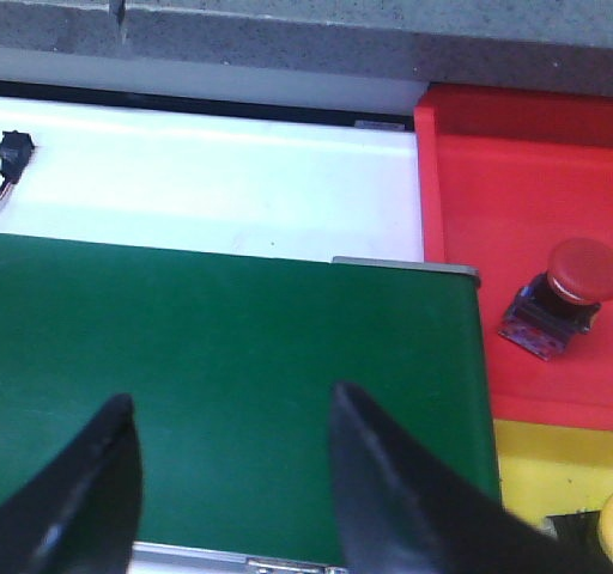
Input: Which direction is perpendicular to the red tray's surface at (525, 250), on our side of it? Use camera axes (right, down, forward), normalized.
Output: [0.14, -0.51, -0.85]
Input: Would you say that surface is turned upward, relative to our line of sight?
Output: yes
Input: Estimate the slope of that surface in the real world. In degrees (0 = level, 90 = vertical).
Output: 2°
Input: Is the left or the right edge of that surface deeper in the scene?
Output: right
